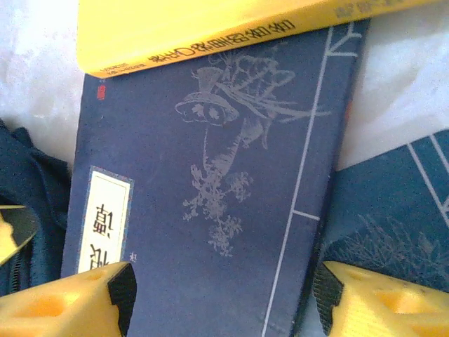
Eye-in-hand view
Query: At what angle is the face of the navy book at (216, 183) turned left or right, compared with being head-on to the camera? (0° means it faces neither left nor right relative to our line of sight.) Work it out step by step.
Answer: Normal (right, down, forward): x=-0.53, y=-0.02, z=-0.85
Result: 34 deg left.
